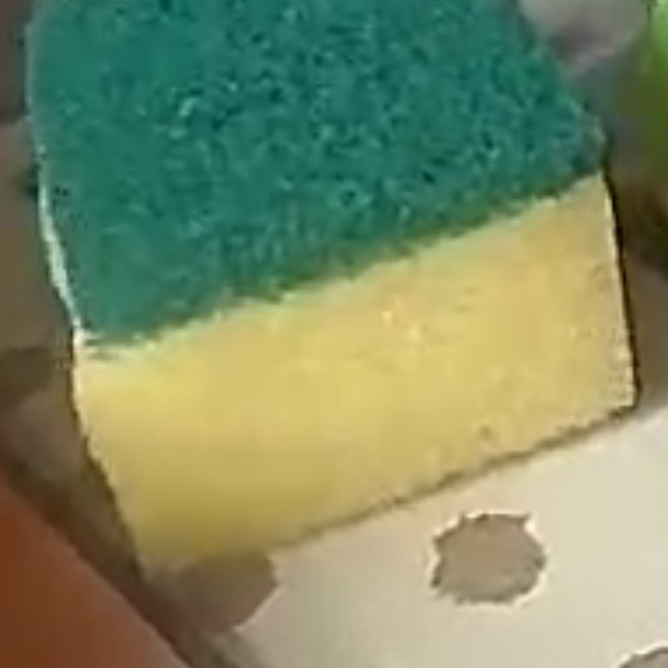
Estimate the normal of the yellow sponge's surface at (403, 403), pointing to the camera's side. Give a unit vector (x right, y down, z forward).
(0.16, 0.61, -0.77)
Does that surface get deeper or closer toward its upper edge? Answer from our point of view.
closer
